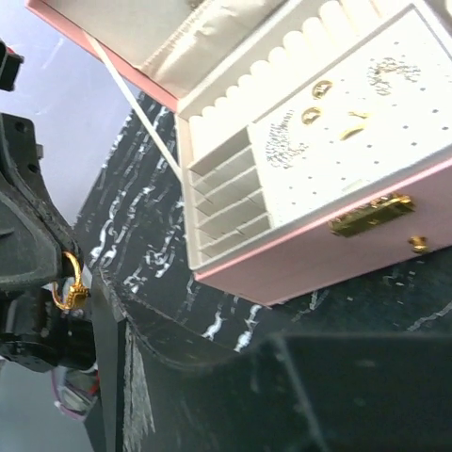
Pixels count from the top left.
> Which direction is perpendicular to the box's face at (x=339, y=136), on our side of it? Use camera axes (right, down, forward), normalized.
[-0.69, -0.39, -0.61]
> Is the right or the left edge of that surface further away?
Left
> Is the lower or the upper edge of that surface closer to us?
Lower
